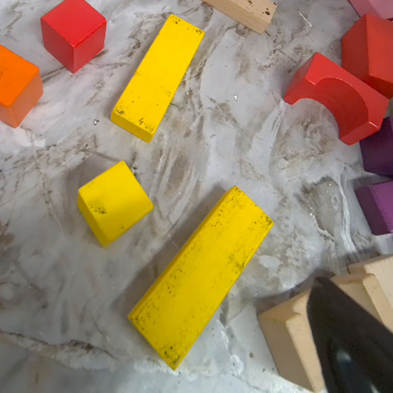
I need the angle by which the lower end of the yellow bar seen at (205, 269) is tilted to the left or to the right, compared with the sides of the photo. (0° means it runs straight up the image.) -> left by 34°
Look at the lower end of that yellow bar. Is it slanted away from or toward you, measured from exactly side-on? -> toward
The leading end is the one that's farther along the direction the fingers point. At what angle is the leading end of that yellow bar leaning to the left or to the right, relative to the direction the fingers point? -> right by 45°
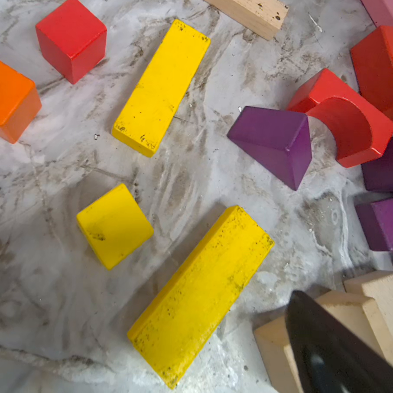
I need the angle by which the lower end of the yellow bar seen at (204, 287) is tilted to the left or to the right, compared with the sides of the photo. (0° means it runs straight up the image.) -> left by 36°
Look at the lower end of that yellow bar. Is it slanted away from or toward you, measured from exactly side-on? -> toward
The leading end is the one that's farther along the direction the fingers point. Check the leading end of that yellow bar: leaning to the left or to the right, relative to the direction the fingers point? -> right
